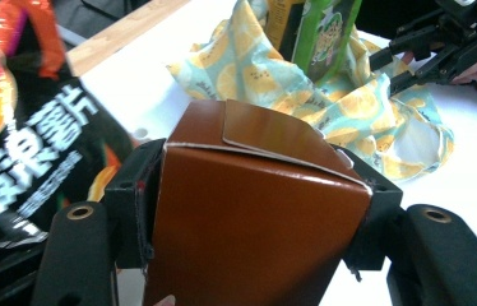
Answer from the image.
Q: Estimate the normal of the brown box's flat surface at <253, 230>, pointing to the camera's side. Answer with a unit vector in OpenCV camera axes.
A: [0.03, 0.35, -0.94]
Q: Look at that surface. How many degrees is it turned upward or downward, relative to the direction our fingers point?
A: Down by 3°
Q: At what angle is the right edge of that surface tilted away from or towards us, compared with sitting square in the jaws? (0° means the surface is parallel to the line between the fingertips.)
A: Towards by 3°
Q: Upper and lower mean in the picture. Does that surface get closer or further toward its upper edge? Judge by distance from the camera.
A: Closer
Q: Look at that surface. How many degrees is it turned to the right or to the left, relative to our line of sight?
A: Right by 5°
